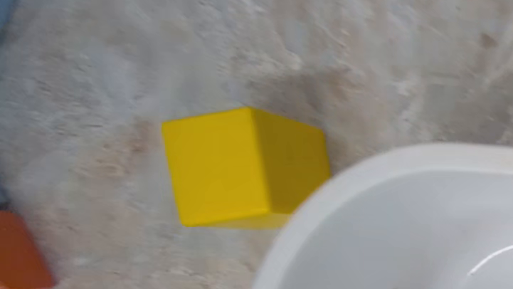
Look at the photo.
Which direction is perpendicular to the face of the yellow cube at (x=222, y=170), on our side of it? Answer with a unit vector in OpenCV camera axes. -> [-0.68, -0.11, -0.73]
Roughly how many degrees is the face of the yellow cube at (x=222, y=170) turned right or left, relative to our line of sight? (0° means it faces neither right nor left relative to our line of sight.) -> 45° left
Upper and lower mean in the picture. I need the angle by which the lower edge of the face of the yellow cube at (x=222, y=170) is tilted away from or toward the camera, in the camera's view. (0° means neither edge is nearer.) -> 6° toward the camera
